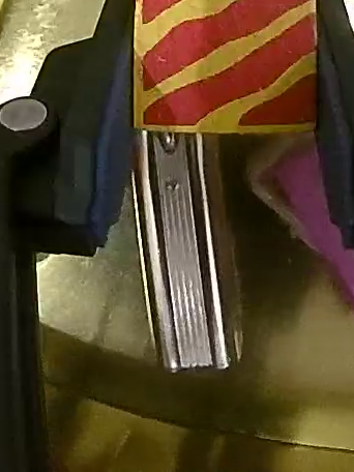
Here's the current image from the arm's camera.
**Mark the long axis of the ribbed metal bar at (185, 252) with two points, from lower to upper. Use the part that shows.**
(198, 372) and (175, 129)

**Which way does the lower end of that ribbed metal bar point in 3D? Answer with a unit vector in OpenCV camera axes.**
(0.07, 0.98, 0.16)

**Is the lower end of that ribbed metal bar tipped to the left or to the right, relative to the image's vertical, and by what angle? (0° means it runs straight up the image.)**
to the right by 5 degrees

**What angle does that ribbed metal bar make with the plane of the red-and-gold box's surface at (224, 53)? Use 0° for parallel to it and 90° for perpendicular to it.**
8 degrees

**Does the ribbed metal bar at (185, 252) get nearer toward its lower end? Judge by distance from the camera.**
no

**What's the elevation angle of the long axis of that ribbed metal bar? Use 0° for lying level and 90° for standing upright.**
1 degree

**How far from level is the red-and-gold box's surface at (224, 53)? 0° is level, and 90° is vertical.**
9 degrees

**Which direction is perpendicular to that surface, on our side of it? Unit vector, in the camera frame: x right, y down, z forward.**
(-0.10, 0.30, -0.95)

